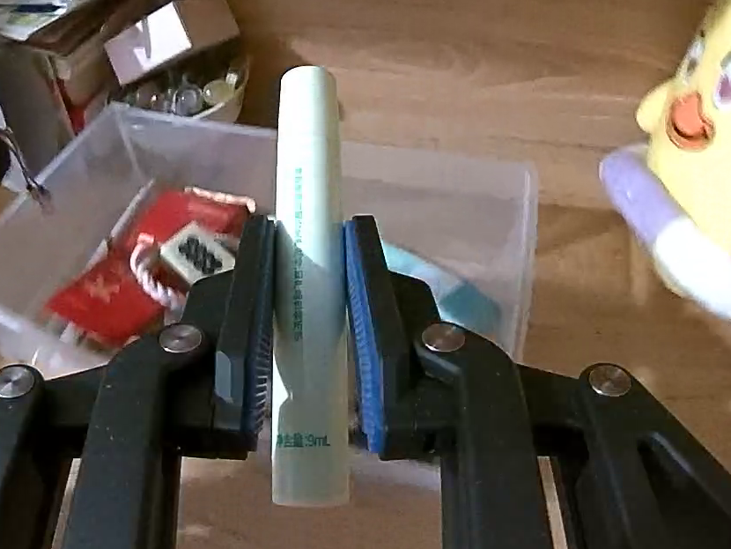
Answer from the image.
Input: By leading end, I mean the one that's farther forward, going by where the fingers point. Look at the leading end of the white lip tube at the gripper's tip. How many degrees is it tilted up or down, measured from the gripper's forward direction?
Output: up by 39°
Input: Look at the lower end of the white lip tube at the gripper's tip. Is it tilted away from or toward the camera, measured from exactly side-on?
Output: toward the camera
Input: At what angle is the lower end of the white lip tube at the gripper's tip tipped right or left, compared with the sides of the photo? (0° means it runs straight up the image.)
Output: right by 1°
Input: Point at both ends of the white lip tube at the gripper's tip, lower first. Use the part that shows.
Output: (312, 506) and (307, 66)
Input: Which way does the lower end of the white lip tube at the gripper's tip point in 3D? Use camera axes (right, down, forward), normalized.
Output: (0.06, 0.95, -0.30)
